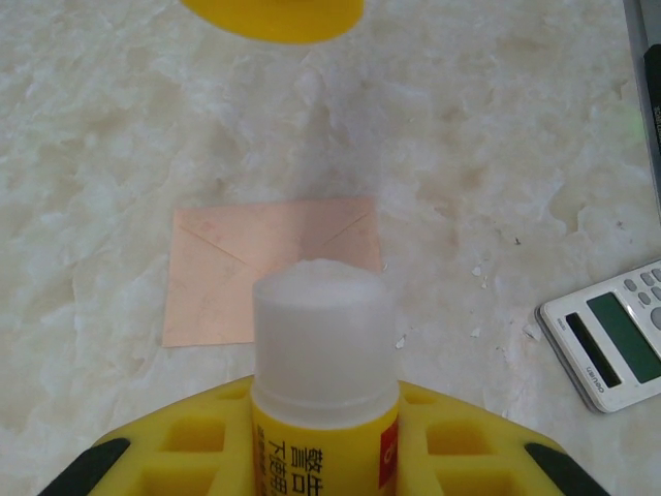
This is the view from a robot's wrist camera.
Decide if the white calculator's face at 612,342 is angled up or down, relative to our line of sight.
Up
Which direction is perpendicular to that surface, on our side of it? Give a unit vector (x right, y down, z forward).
x=-0.03, y=-0.42, z=-0.91
